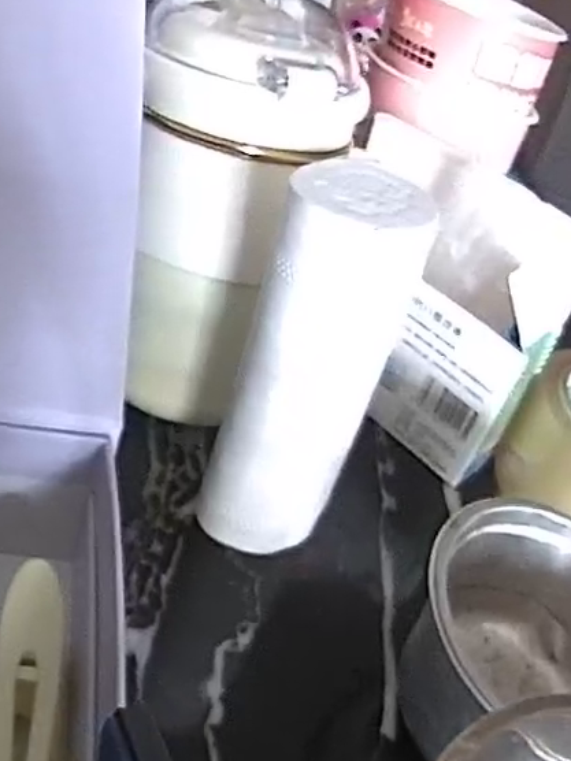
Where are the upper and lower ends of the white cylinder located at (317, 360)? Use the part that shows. (382, 164) and (240, 553)
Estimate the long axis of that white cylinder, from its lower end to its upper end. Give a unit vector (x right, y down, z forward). (0.29, -0.78, -0.56)
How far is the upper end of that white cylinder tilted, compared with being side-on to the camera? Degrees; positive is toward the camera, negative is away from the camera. 34
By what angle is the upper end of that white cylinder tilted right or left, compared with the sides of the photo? Right by 20°.
